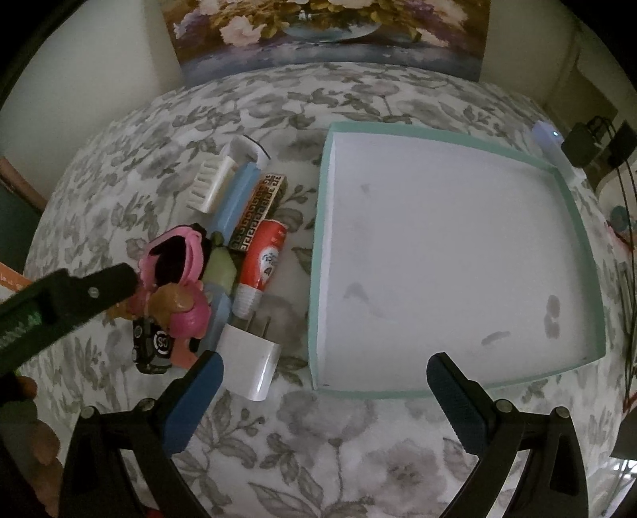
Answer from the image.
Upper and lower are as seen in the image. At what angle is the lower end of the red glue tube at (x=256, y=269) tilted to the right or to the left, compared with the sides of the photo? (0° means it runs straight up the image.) 19 deg to the left
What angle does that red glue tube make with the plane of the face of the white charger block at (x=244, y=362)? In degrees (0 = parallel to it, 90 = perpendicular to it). 4 deg
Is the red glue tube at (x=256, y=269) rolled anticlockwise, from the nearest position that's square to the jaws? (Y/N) N
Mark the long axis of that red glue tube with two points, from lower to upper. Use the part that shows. (x=241, y=318) and (x=274, y=220)
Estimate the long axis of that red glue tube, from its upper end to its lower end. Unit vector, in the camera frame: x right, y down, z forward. (-0.31, 0.94, -0.17)
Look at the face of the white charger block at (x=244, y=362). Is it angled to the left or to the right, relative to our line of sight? to the left
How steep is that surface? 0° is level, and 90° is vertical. 6 deg
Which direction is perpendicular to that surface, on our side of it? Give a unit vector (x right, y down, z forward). (-0.16, -0.31, -0.94)
